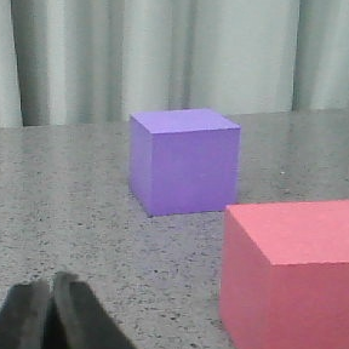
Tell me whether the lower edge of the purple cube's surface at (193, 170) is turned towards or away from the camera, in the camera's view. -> Away from the camera
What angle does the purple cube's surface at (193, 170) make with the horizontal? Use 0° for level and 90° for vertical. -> 90°
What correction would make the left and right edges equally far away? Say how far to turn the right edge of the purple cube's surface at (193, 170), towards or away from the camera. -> Turn it 20° towards the camera
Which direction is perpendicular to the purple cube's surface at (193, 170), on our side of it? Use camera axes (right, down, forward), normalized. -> [0.30, 0.33, -0.90]
